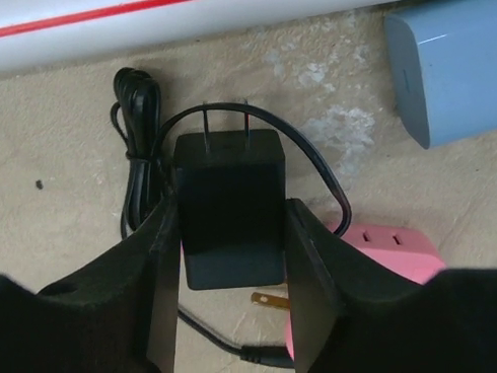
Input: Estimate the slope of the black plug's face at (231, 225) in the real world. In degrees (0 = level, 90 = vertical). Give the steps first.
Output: Normal (right, down, forward): [0.06, 0.47, -0.88]
Up: [0.06, 0.48, -0.87]
Result: 1 degree.
